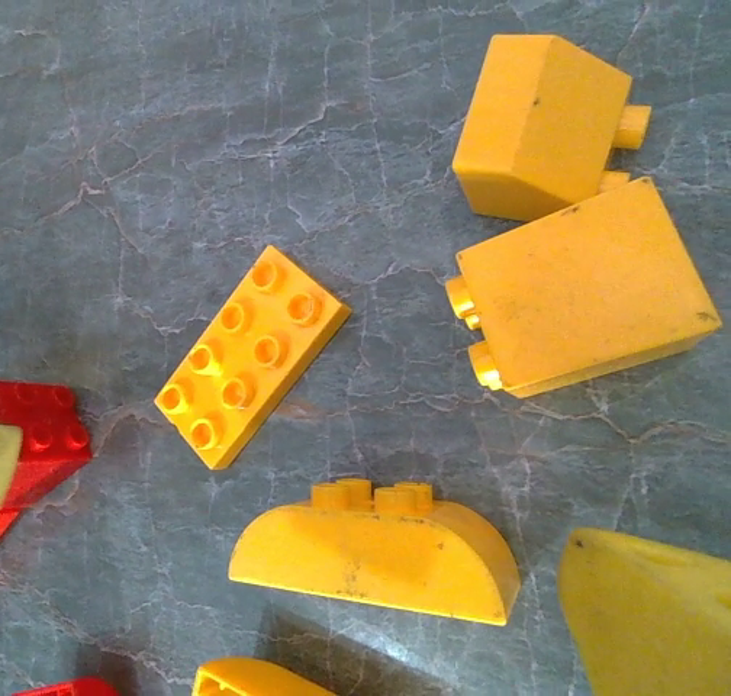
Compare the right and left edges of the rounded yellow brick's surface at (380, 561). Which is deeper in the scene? left
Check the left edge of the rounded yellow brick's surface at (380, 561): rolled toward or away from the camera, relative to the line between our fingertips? away
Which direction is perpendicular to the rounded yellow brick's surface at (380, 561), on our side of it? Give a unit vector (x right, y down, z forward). x=-0.33, y=-0.13, z=-0.94
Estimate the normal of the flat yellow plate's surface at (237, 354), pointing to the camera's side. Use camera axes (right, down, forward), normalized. x=-0.30, y=-0.11, z=-0.95
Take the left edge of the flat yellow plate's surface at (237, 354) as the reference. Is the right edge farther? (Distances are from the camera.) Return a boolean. false
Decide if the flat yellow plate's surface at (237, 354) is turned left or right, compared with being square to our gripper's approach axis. left
